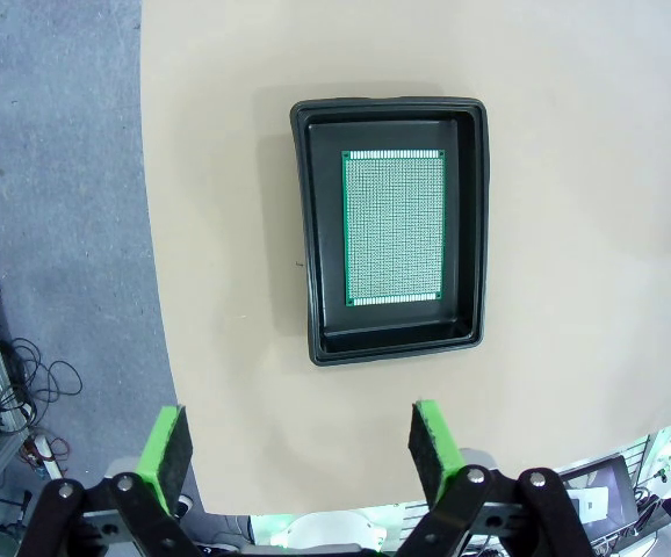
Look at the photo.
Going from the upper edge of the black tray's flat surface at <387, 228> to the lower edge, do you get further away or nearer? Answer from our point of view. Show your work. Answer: Normal (right, down, forward): (0.12, 0.29, -0.95)
Result: further away
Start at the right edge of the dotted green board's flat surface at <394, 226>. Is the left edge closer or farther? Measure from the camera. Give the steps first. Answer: Normal (right, down, forward): (0.12, 0.29, -0.95)
Result: closer
